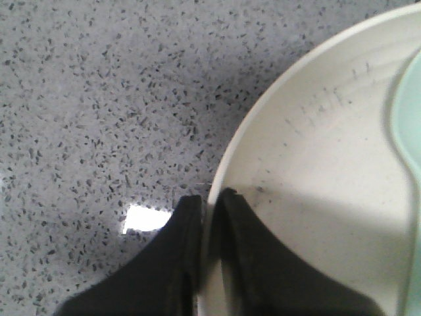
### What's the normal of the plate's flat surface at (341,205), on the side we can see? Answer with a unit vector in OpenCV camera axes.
[-0.06, 0.02, -1.00]

